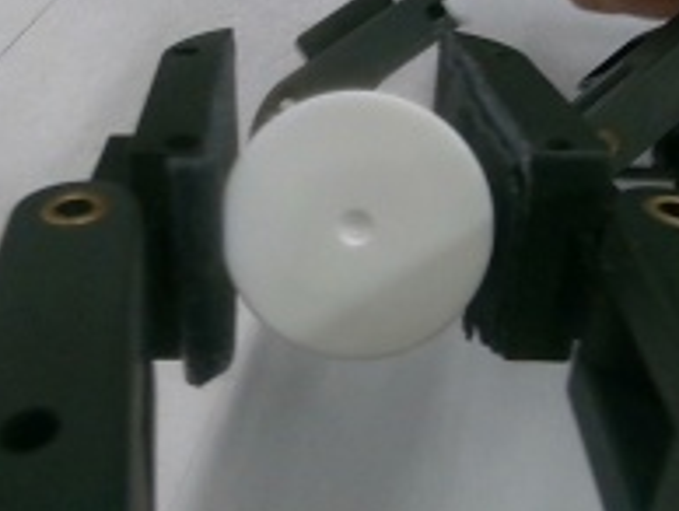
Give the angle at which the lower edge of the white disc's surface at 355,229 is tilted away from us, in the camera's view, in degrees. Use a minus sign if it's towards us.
7
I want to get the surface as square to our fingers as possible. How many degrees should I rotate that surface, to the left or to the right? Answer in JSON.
{"turn": "right", "degrees": 3}
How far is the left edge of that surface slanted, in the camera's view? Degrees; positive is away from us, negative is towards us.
-3
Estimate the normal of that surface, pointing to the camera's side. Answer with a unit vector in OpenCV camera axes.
(0.03, 0.16, -0.99)
